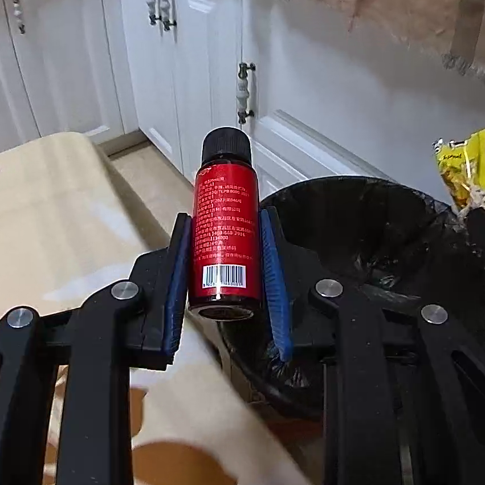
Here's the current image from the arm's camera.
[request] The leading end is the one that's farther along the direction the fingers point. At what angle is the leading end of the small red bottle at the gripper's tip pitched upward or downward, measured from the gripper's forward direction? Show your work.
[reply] Ends: upper (225, 127); lower (224, 320)
Axis, lower to upper (right, down, forward): (-0.02, -0.89, 0.45)
Fingers: (-0.05, -0.54, 0.84)
Result: 30° up
